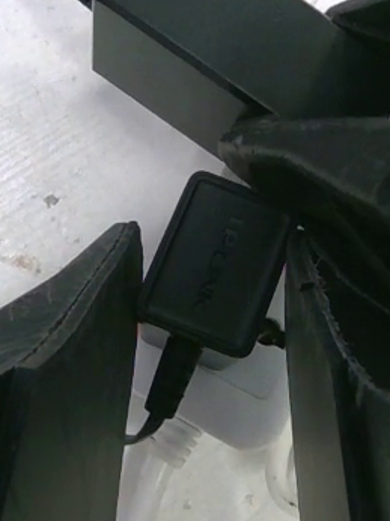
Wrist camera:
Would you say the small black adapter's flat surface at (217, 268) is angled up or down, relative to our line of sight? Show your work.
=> Normal (right, down, forward): x=0.10, y=-0.16, z=-0.98
Result: up
